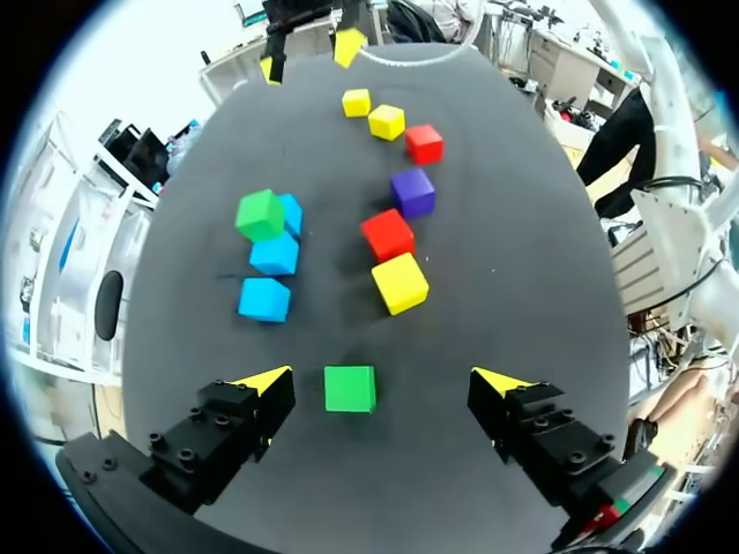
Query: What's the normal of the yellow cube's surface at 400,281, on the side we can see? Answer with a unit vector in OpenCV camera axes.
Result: (-0.16, -0.34, -0.93)
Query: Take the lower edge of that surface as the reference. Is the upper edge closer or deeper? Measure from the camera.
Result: Deeper
